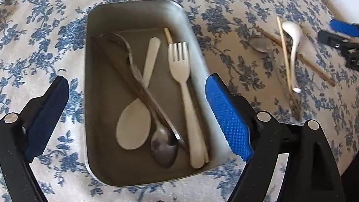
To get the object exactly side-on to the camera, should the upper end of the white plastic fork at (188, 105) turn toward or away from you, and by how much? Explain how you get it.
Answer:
Ends: upper (172, 43); lower (201, 167)
Axis, lower to upper (right, down, forward): x=-0.21, y=-0.93, z=0.31
Result: Turn it 18 degrees toward me.
